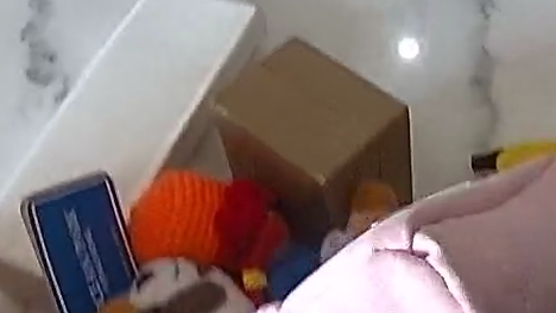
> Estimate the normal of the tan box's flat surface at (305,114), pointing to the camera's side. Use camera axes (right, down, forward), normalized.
x=-0.14, y=-0.63, z=-0.76
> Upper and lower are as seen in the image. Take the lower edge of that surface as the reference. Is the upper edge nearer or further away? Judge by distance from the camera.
Further away
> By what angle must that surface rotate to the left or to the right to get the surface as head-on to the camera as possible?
Turn it right by 9 degrees
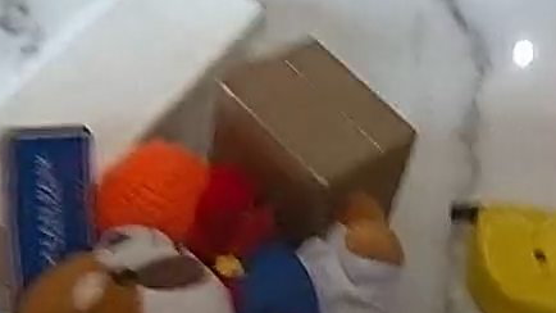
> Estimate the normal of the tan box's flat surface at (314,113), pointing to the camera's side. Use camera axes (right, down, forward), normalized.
x=0.13, y=-0.68, z=-0.72
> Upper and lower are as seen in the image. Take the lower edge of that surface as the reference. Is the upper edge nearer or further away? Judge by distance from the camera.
Further away
